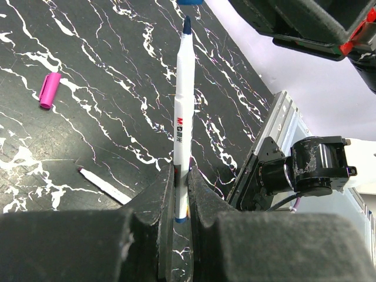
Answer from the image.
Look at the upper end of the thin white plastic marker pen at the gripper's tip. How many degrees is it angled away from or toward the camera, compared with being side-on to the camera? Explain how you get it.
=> Ends: upper column 188, row 16; lower column 179, row 222
Axis, lower to upper (right, down, forward): [0.05, -0.84, -0.53]
Result: 34 degrees toward
